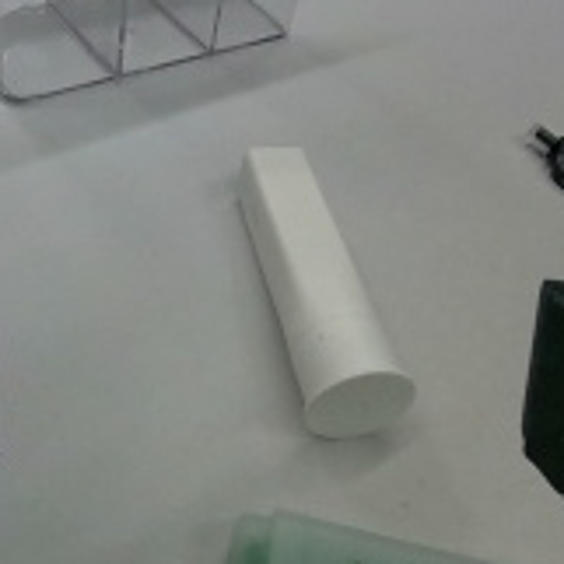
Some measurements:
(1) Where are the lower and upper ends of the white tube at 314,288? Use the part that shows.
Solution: 369,435 and 260,144
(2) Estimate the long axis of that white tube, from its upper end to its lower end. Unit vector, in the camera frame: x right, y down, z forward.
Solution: x=0.24, y=0.71, z=-0.66
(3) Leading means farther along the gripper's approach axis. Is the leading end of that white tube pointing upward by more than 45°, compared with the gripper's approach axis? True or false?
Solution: false
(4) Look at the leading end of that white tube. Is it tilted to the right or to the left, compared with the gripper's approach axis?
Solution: left
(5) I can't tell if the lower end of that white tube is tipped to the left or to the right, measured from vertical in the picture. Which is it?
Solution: right
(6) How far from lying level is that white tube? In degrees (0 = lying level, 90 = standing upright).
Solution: 2°
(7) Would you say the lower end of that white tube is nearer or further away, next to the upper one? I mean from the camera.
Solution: nearer
